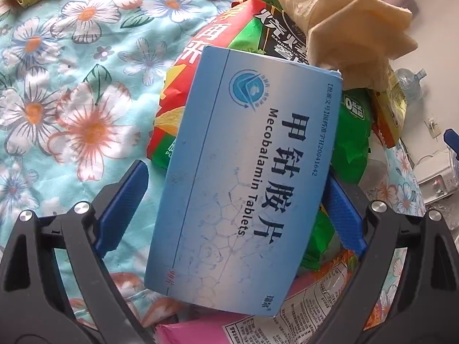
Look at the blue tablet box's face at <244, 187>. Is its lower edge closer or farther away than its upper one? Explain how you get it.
Normal (right, down, forward): (-0.04, 0.08, -1.00)
Result: Farther away
